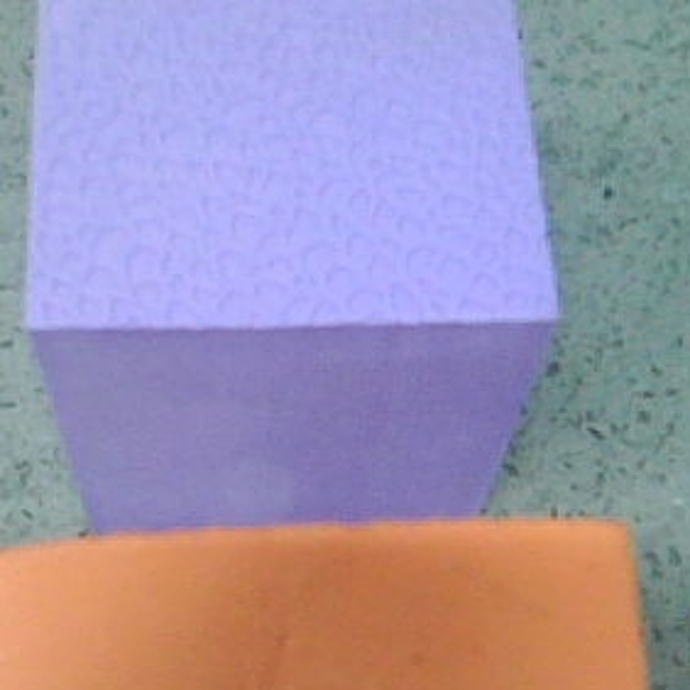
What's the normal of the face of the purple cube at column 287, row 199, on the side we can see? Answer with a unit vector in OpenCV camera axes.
x=0.05, y=-0.55, z=-0.83

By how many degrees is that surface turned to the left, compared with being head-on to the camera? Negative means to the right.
0

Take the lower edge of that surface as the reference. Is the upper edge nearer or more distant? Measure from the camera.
more distant

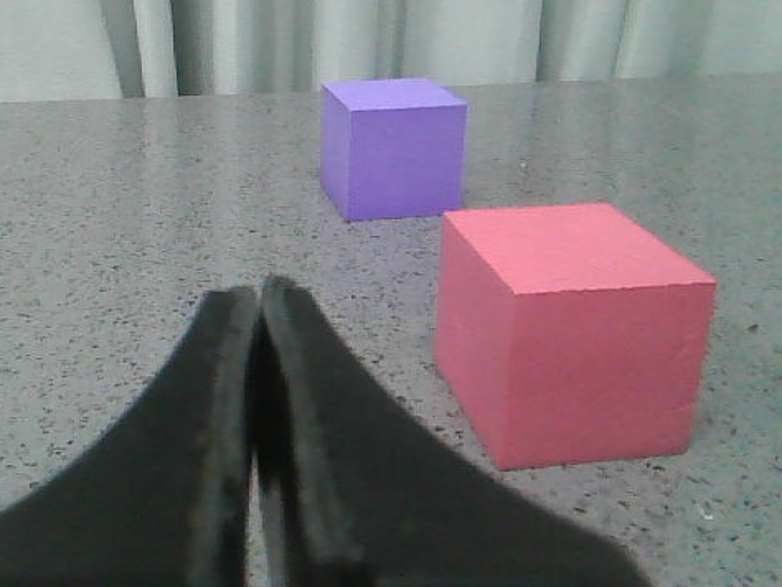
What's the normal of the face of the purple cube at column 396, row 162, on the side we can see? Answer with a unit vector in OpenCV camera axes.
x=0.29, y=0.48, z=-0.83

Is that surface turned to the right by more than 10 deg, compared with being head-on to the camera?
yes

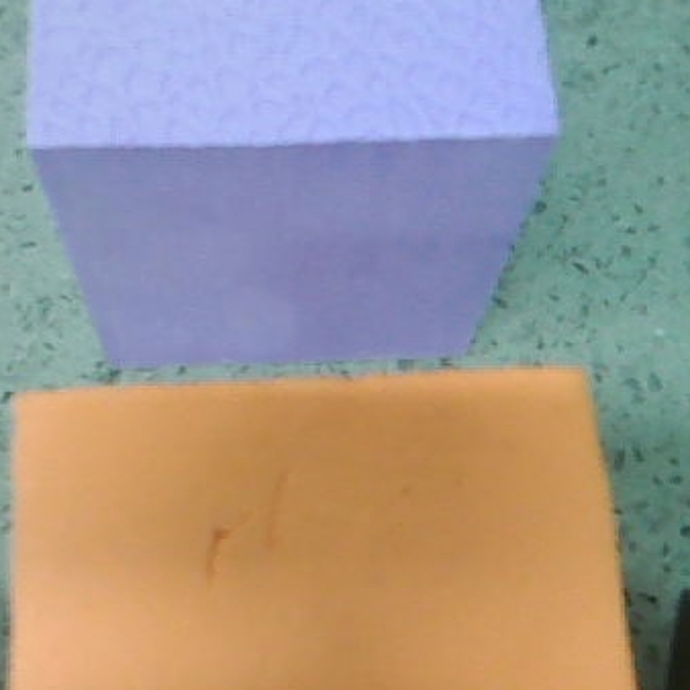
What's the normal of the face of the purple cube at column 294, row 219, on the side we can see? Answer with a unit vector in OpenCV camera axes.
x=0.06, y=0.90, z=-0.43

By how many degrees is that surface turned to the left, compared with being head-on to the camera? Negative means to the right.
-4

